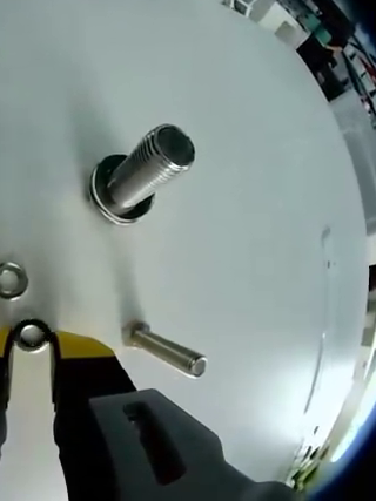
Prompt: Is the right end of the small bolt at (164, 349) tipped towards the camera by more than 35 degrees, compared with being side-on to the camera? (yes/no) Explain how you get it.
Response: Ends: right (205, 370); left (123, 326)
Axis, left to right (right, down, forward): x=0.58, y=-0.09, z=-0.81
Result: yes

